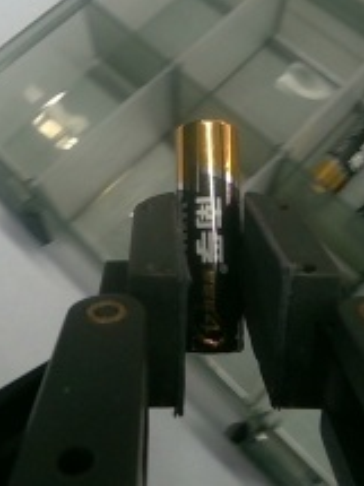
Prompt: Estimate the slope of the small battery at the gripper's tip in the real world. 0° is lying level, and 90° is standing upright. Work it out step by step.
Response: Ends: lower (218, 351); upper (203, 120)
Axis, upper to lower (right, down, forward): [0.05, 1.00, -0.07]
Up: [-0.02, -0.27, -0.96]
Result: 12°

